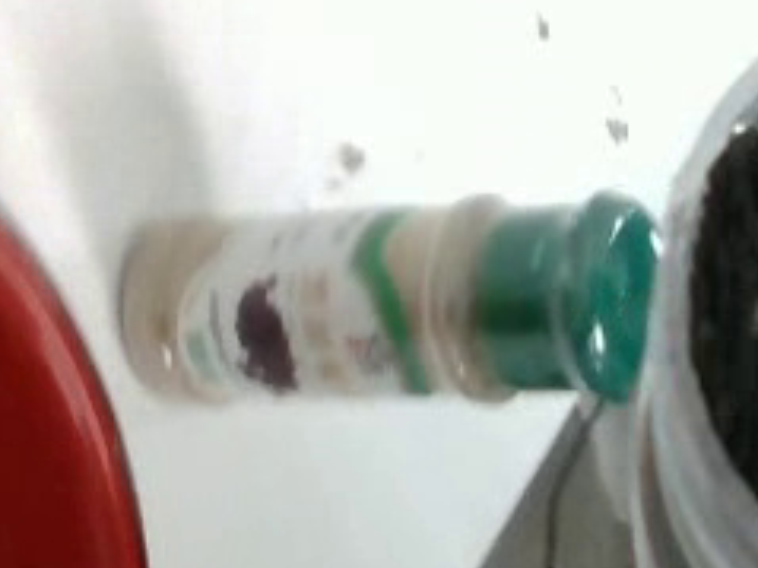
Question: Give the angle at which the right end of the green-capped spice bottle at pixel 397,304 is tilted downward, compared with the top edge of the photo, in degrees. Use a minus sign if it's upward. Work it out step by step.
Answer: Ends: right 660,291; left 123,317
Result: -3

